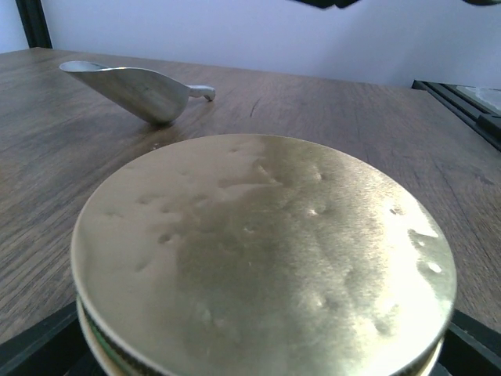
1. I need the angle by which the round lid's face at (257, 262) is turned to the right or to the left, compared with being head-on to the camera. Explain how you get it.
Normal (right, down, forward): [0.05, -0.80, -0.60]
Result: right by 5 deg
